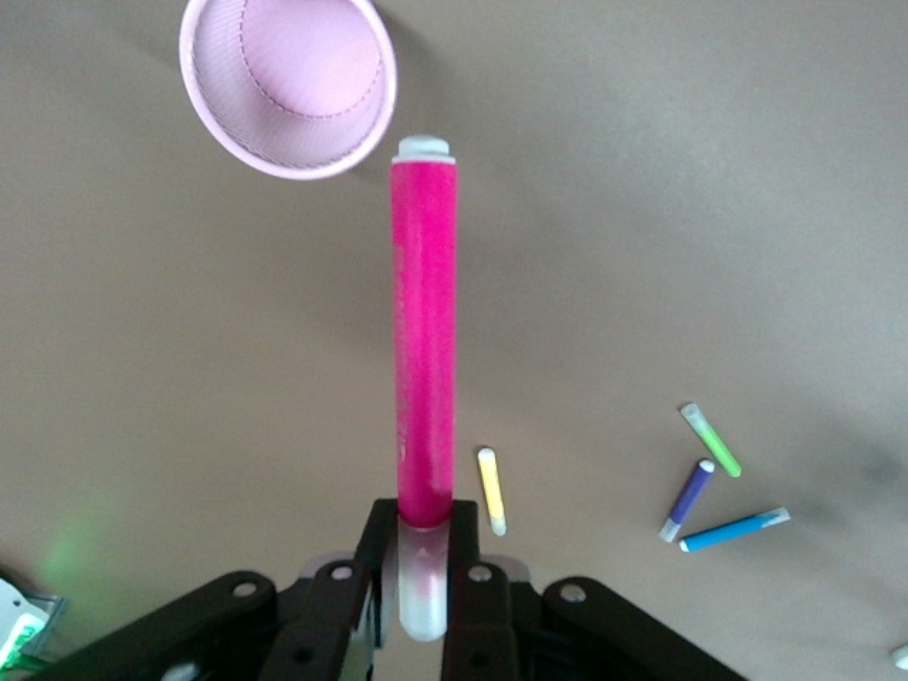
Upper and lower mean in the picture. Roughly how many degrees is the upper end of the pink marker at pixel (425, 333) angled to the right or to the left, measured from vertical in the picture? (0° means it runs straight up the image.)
1 degree left.
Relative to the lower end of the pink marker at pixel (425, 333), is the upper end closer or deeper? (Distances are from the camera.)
Closer.
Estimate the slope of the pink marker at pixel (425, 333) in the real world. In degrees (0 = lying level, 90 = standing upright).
18 degrees.
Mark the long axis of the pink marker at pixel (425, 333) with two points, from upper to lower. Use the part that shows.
(422, 136) and (428, 527)
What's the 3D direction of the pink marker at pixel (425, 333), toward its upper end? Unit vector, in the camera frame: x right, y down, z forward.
[0.00, -0.95, -0.31]
